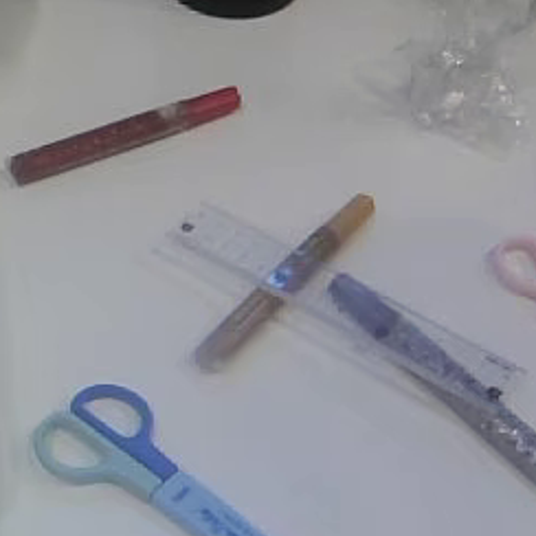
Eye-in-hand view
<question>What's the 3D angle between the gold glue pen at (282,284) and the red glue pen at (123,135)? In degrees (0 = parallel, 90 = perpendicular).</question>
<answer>21°</answer>
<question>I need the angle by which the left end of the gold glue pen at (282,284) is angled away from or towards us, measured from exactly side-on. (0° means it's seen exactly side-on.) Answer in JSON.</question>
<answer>{"direction": "towards", "degrees": 39}</answer>
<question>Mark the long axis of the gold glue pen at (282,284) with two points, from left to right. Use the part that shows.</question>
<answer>(198,365) and (371,198)</answer>
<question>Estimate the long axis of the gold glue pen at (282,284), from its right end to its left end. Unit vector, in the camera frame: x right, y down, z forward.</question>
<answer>x=-0.57, y=0.54, z=-0.62</answer>
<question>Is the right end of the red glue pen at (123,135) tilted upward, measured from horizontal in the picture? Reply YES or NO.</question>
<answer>YES</answer>
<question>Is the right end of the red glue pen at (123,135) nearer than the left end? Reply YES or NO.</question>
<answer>NO</answer>
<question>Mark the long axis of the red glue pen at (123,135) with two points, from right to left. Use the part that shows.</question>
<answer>(240,96) and (9,172)</answer>
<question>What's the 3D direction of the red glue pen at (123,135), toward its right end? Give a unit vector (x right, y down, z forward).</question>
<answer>x=0.81, y=-0.31, z=0.50</answer>
